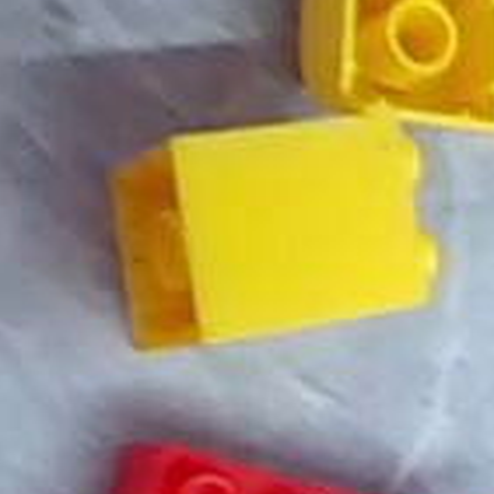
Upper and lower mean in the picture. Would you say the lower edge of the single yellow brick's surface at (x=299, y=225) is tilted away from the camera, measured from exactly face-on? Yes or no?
no
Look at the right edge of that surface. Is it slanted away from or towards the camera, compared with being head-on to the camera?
away from the camera
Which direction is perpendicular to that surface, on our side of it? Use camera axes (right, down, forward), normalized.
x=0.38, y=-0.13, z=-0.91
